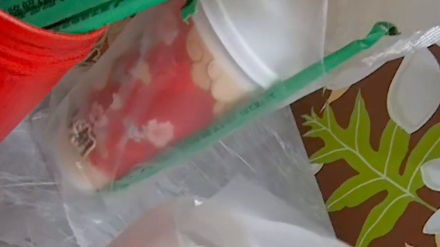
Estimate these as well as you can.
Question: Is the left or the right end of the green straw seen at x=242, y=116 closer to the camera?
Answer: right

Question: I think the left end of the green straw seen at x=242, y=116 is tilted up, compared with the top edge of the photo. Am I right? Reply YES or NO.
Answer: NO

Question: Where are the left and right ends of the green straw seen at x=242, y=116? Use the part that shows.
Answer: x=107, y=194 and x=395, y=26

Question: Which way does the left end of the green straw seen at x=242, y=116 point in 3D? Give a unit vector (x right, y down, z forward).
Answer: (-0.75, 0.40, 0.52)

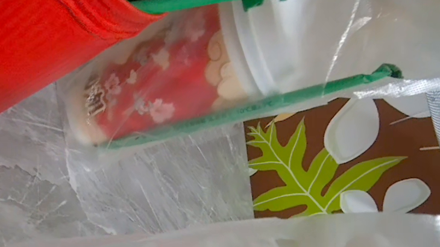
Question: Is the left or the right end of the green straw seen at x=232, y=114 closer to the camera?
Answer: right

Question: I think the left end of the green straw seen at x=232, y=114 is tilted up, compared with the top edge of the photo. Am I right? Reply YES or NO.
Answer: NO

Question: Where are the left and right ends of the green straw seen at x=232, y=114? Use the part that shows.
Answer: x=101, y=149 and x=401, y=70

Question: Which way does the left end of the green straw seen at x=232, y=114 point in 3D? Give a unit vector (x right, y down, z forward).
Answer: (-0.91, 0.19, 0.36)

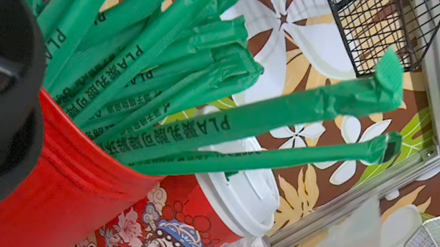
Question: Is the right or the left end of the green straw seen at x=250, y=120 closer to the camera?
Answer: right

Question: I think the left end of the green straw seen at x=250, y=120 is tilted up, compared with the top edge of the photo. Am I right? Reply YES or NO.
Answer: NO

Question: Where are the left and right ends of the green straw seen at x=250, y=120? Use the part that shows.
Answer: x=104, y=155 and x=402, y=84

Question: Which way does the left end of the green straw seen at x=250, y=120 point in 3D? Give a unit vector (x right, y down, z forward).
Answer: (-0.80, 0.18, 0.58)

